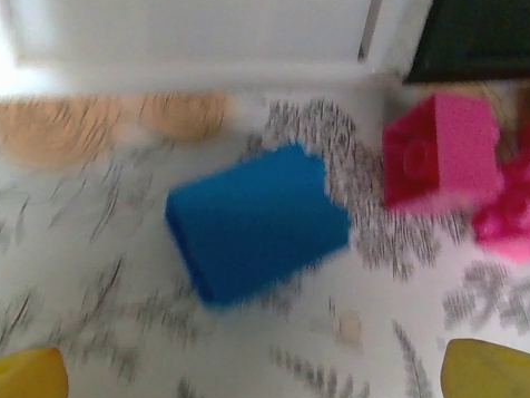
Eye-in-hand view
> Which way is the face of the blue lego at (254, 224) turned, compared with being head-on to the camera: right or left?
Right
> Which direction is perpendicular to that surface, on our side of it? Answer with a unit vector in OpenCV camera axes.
x=0.24, y=-0.23, z=-0.94
